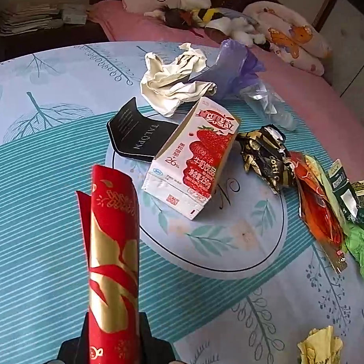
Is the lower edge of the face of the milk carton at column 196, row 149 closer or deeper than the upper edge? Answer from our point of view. Closer.
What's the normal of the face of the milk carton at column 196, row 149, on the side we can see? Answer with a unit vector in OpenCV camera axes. [0.37, -0.57, -0.74]
